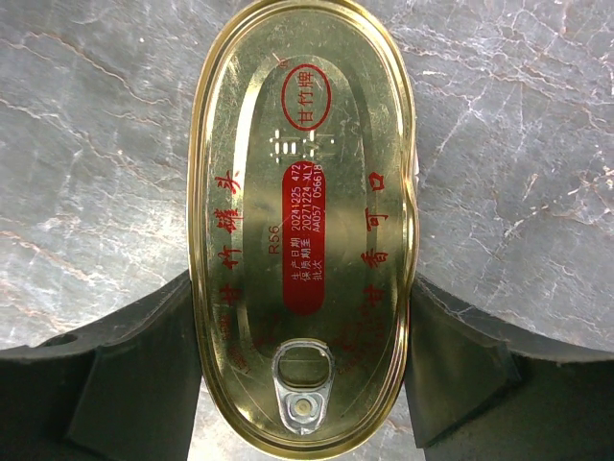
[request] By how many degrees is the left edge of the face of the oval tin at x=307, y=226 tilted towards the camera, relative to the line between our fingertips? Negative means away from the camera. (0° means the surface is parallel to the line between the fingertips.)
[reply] 0
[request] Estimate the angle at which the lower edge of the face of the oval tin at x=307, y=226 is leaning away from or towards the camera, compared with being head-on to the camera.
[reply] 4 deg away.
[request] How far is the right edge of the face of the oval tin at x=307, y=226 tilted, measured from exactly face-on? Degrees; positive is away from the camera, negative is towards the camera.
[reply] 0
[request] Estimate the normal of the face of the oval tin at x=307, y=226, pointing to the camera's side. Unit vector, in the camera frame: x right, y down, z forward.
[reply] [0.01, 0.07, -1.00]
